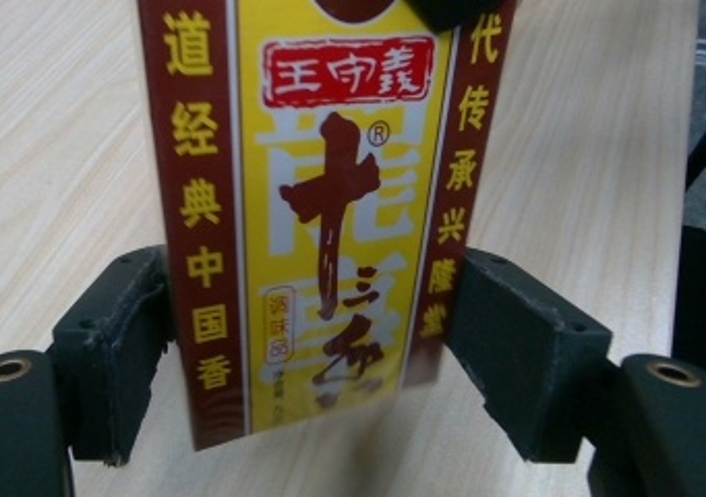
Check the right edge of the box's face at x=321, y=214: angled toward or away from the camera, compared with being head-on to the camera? away
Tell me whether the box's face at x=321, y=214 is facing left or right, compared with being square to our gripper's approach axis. right
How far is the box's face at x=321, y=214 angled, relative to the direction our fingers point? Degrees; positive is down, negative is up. 9
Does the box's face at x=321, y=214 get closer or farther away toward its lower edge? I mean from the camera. farther away
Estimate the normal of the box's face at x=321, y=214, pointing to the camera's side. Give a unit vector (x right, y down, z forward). [0.40, 0.43, -0.81]
